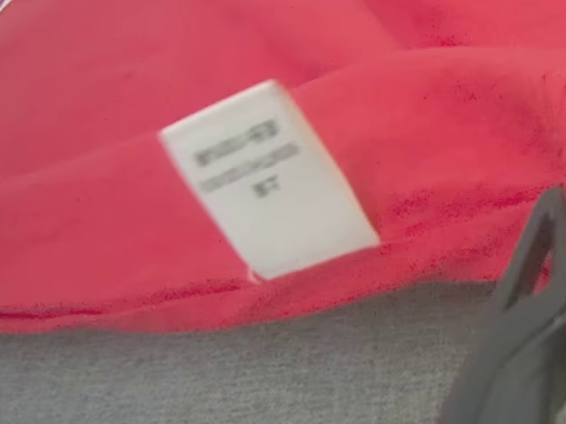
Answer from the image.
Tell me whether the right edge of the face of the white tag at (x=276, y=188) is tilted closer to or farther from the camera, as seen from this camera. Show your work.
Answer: Normal (right, down, forward): (-0.38, 0.44, -0.82)
Result: Closer to the camera
